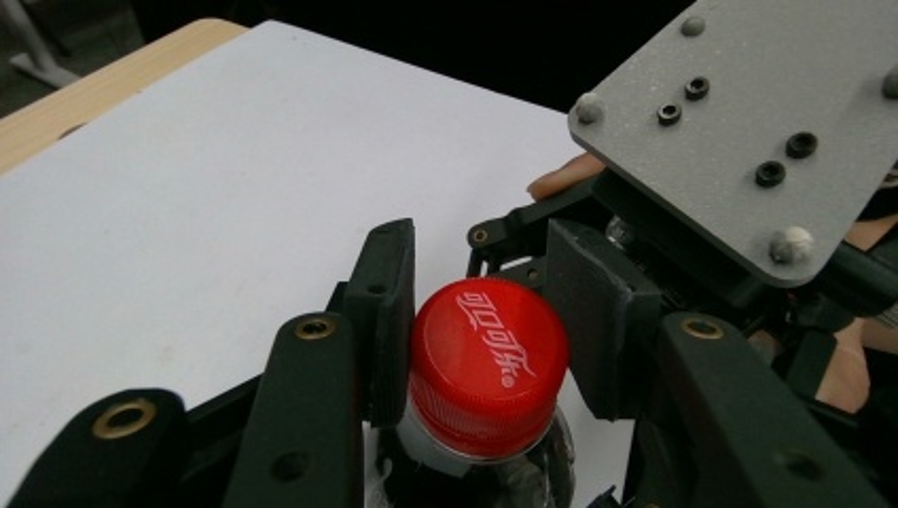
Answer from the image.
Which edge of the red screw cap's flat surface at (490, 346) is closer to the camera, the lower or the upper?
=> Lower
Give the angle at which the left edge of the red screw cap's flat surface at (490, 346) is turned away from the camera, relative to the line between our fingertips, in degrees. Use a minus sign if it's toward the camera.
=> -2
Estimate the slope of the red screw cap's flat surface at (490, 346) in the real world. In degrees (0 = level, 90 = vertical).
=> 6 deg
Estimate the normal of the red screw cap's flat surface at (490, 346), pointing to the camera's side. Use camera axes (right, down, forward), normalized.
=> x=0.04, y=-0.65, z=-0.76
